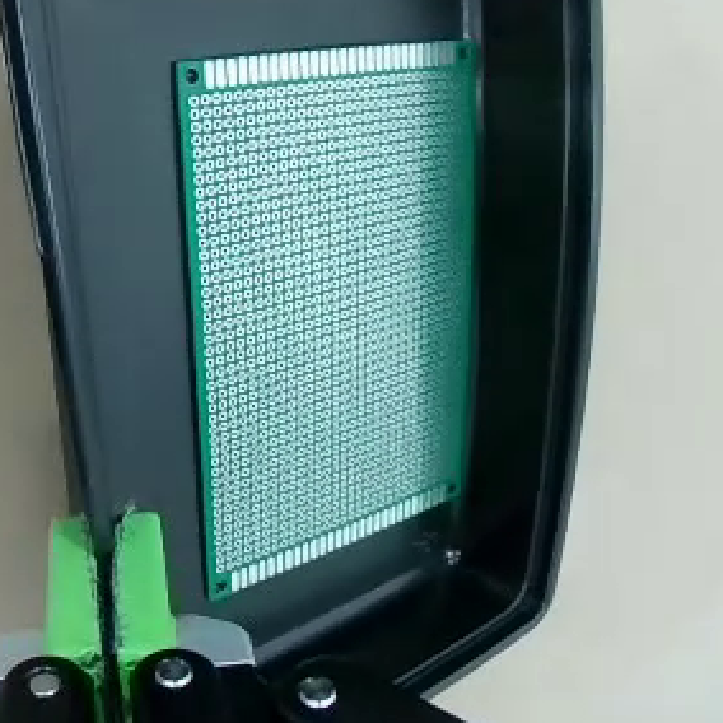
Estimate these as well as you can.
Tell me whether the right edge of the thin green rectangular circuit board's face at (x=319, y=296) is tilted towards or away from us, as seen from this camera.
away from us

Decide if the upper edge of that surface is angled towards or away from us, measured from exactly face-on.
towards us

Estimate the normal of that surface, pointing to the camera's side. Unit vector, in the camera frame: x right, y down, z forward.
x=0.63, y=0.30, z=-0.72

